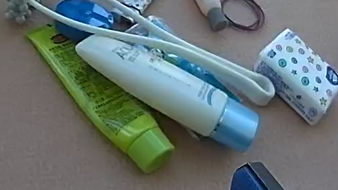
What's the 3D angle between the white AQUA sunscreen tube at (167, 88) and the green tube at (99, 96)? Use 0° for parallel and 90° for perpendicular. 22 degrees
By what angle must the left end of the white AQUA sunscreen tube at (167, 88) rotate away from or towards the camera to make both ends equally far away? Turn it towards the camera by 4 degrees
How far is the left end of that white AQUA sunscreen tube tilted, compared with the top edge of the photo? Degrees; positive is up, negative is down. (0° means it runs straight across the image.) 30
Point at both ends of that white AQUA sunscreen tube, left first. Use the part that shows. (80, 38) and (253, 138)
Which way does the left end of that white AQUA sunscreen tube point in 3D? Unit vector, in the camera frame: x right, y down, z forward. [-0.87, -0.50, 0.05]
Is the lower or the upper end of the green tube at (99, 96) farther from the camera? Upper
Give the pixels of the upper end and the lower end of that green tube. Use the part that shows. (35, 27) and (163, 164)
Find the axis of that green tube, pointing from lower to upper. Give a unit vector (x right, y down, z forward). [-0.68, -0.64, 0.36]
